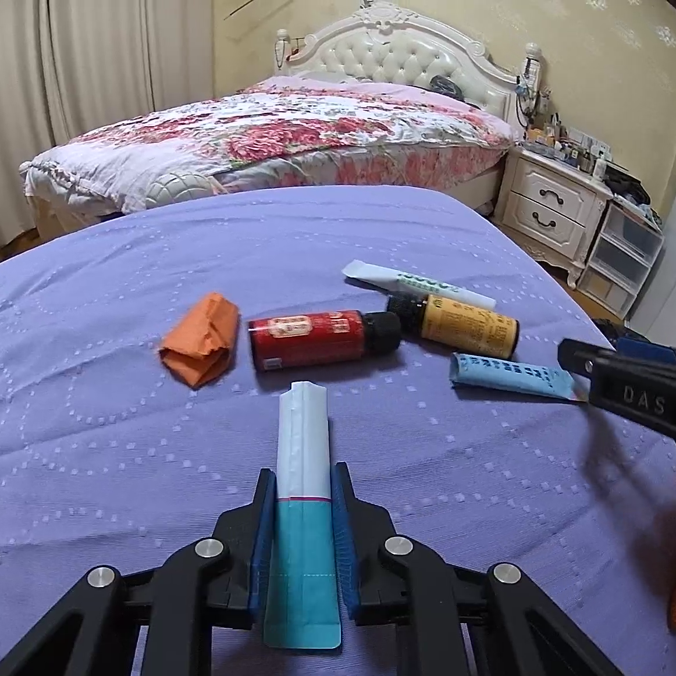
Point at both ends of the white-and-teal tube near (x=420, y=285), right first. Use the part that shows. (x=496, y=304) and (x=342, y=270)
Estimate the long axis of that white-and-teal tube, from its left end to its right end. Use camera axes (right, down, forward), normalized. (0.89, 0.23, -0.38)
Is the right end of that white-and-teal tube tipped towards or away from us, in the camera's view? towards us
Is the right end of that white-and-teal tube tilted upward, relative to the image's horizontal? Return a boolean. false
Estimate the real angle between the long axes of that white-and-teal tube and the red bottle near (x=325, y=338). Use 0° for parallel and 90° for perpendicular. 43 deg
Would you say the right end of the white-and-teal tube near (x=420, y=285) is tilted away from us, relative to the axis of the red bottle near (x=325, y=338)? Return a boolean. false
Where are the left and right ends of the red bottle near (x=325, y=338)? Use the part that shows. (x=250, y=347) and (x=401, y=330)
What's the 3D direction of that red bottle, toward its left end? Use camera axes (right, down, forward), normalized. (-0.96, 0.11, -0.27)
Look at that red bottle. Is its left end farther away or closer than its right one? closer
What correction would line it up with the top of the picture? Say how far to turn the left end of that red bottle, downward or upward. turn it upward by 7 deg
